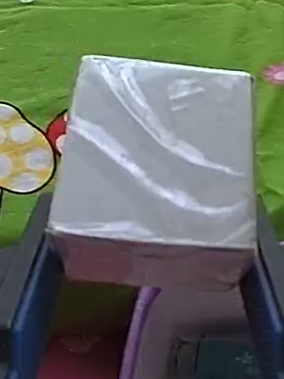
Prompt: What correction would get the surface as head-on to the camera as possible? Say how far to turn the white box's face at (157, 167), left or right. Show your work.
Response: Normal (right, down, forward): (0.02, -0.41, -0.91)
Result: turn it 3° left

